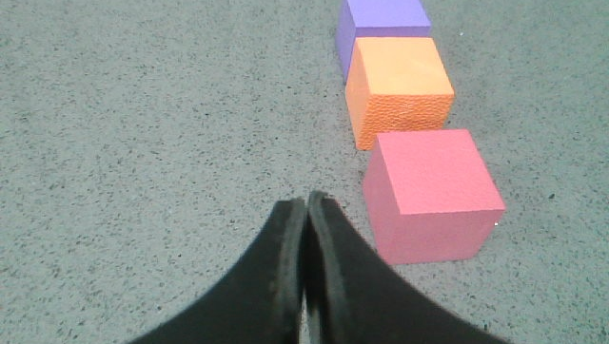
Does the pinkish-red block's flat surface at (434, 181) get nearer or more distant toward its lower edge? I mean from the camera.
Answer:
Nearer.
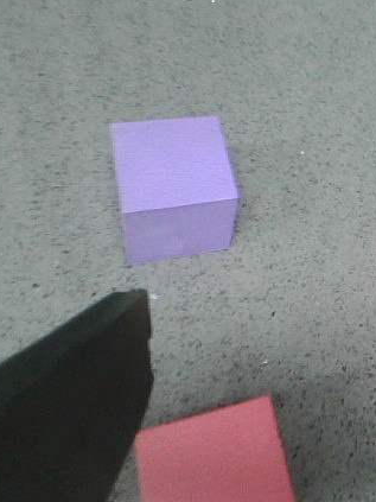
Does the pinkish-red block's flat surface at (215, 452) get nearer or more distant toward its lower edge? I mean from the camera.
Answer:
Nearer.
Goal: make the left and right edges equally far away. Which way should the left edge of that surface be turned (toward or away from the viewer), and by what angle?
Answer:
Turn it away from the viewer by 2 degrees.
